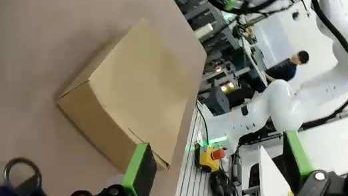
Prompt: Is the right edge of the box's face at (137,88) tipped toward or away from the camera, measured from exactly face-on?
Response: Away

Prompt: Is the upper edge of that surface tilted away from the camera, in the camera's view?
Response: Yes

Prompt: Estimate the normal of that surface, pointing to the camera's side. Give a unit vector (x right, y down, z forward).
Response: [0.81, -0.35, -0.48]

